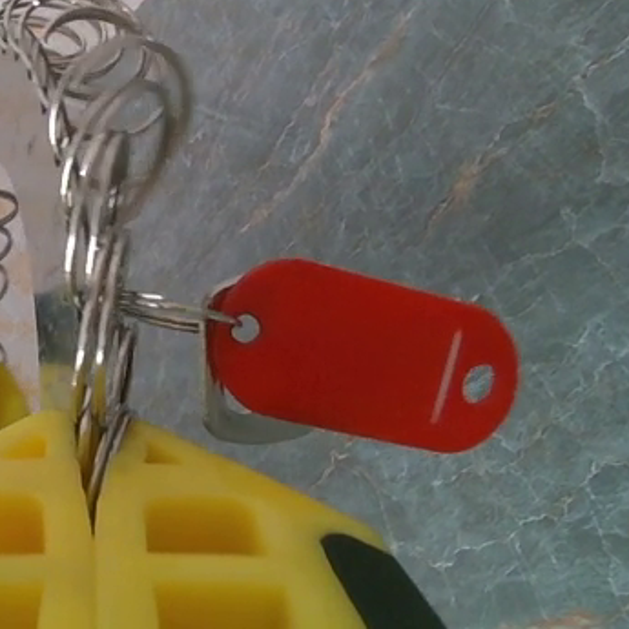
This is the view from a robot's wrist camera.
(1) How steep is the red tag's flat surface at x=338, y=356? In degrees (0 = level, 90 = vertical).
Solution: 75 deg
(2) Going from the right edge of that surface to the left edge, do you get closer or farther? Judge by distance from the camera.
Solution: closer
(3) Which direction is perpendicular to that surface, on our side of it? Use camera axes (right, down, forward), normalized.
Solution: [0.37, 0.08, -0.92]
